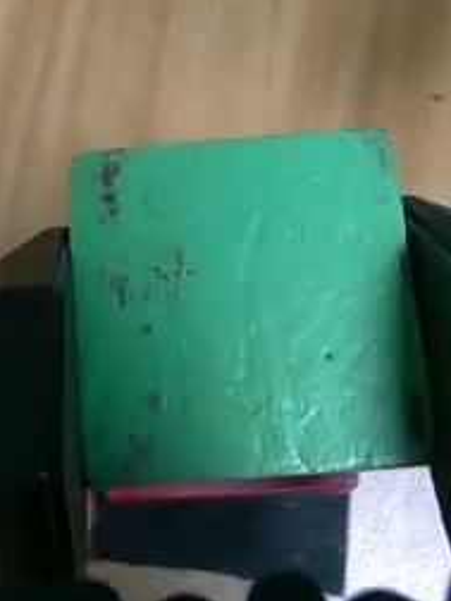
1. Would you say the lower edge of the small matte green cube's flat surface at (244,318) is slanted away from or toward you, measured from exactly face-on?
Toward.
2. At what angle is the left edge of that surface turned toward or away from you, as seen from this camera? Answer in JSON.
{"direction": "toward", "degrees": 2}
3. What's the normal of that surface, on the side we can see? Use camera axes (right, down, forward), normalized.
[0.02, -0.22, -0.98]
